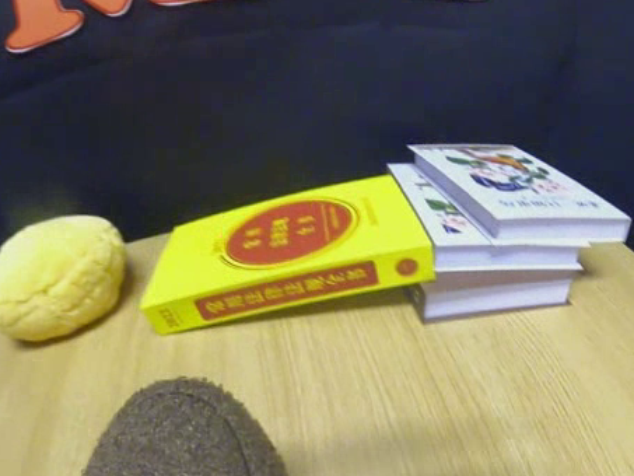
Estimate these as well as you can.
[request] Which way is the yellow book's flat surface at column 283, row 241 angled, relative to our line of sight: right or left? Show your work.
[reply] Normal (right, down, forward): (-0.24, -0.83, -0.50)
Result: left
